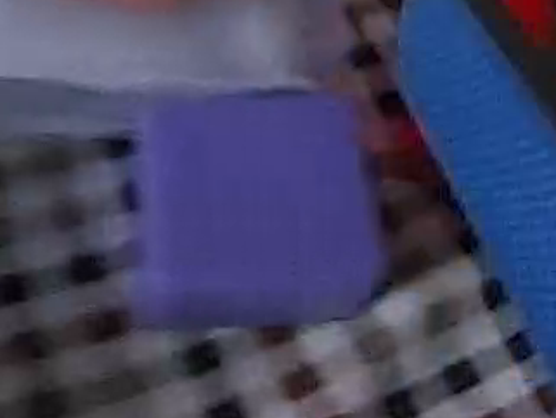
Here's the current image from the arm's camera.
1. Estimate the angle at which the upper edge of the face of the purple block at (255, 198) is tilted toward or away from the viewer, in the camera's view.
away from the viewer by 30 degrees
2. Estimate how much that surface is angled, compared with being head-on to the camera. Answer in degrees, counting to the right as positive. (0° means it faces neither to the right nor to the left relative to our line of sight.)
10
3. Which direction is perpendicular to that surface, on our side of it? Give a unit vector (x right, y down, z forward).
(0.16, -0.48, -0.86)
